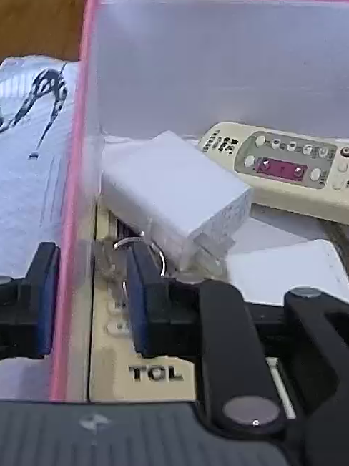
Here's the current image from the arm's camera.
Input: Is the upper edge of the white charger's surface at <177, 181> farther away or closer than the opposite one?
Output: Farther away
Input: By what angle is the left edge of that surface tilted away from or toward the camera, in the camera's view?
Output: 3° toward
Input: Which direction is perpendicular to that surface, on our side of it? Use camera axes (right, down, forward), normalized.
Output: (0.04, -0.61, -0.80)
